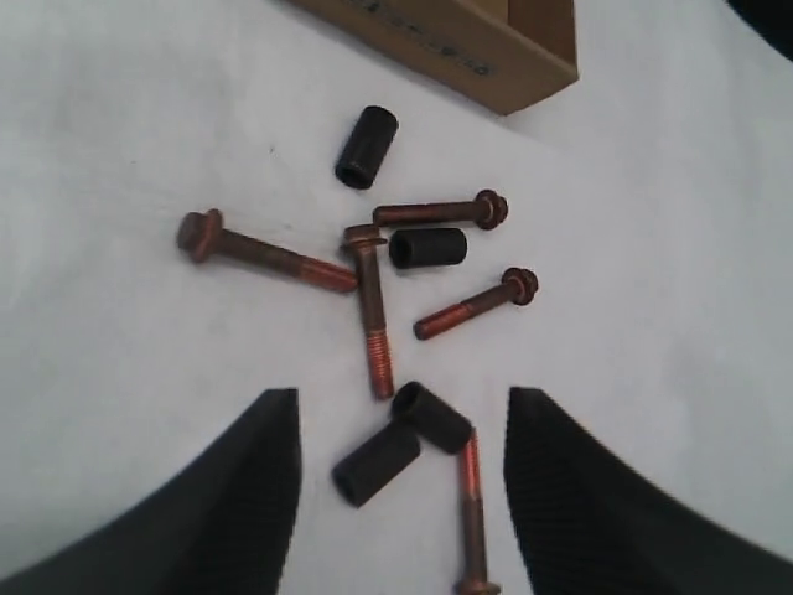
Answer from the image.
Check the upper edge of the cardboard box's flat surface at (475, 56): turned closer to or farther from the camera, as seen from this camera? Closer to the camera
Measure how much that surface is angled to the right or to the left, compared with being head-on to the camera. 5 degrees to the left
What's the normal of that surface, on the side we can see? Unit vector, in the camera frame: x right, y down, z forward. [-0.10, 0.97, -0.24]
